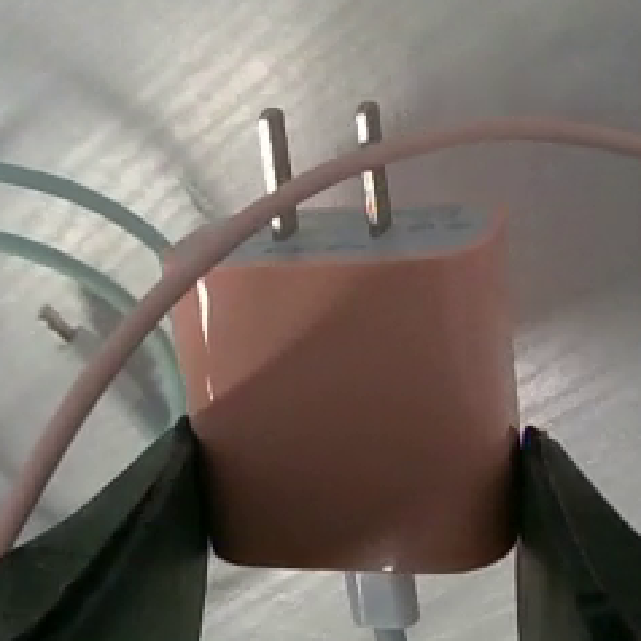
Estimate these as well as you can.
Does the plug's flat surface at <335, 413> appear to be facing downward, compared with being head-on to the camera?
Yes.
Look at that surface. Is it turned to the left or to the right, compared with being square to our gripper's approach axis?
Left.
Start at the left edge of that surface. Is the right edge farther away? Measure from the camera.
No.
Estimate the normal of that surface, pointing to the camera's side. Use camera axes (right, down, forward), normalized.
(-0.23, 0.30, -0.92)
